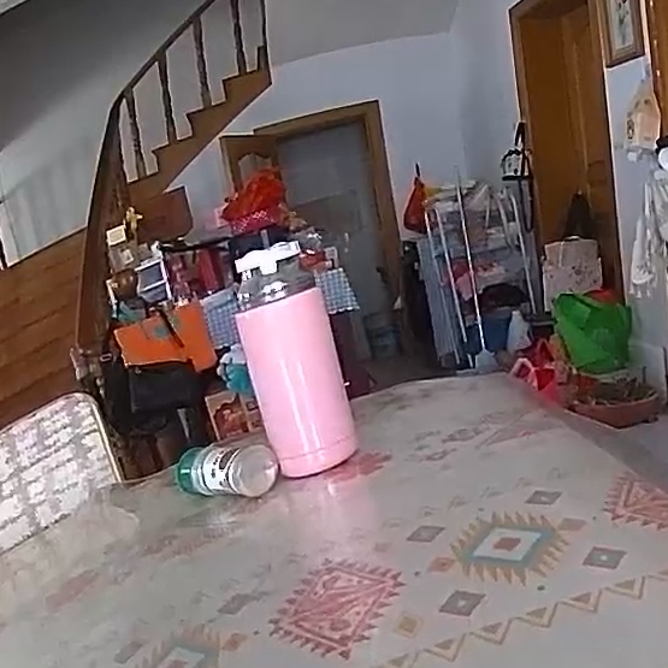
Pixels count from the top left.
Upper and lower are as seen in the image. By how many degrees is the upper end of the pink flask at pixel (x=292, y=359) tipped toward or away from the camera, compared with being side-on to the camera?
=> Toward by 5 degrees.
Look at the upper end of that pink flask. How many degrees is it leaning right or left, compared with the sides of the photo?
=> Left by 12 degrees.
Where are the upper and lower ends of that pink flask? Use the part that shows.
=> (x=270, y=245) and (x=318, y=473)
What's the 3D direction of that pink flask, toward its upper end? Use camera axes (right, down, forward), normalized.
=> x=-0.23, y=-0.97, z=-0.07
